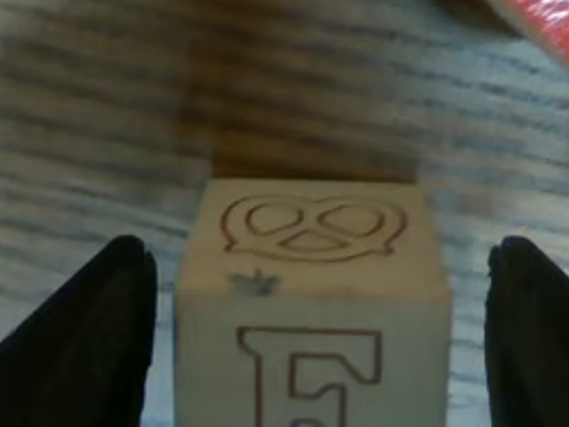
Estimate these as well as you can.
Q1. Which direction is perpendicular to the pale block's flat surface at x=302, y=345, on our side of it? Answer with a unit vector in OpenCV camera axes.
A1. [-0.02, 0.38, -0.93]

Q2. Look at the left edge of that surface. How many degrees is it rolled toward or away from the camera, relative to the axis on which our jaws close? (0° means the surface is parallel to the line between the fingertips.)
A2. toward by 1 degree

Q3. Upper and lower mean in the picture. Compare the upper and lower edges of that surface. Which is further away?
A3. lower

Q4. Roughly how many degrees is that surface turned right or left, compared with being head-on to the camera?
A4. 0 degrees

